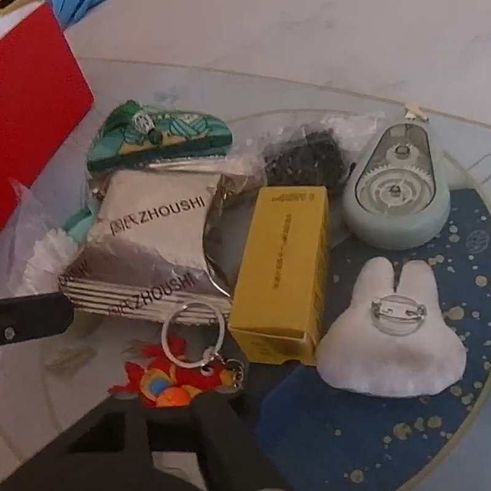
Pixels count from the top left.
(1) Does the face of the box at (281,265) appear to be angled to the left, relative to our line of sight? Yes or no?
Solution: yes
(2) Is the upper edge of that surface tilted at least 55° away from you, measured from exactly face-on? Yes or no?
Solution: no
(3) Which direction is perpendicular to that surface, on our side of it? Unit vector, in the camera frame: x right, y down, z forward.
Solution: [-0.27, -0.60, -0.75]
